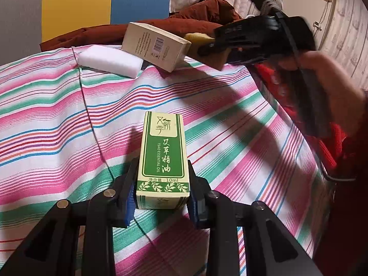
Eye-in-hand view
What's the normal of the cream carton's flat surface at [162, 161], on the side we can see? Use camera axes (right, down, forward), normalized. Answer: x=0.15, y=-0.62, z=-0.77
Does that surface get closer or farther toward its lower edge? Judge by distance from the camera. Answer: Closer.
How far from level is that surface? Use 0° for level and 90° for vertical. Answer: 9°.
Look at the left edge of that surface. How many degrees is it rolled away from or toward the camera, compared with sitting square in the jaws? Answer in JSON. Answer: {"direction": "toward", "degrees": 1}
